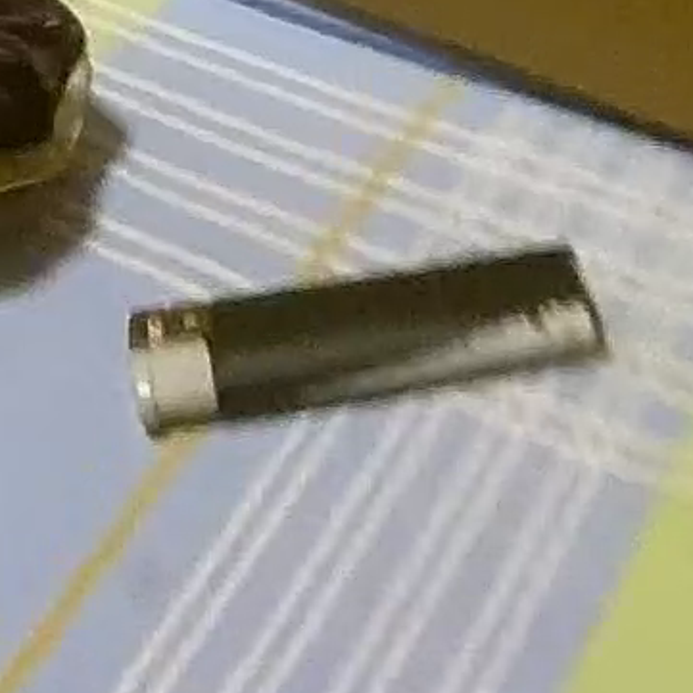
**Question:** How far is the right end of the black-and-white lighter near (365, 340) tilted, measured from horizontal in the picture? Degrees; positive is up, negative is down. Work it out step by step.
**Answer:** Ends: right (596, 291); left (133, 386)
Result: 12

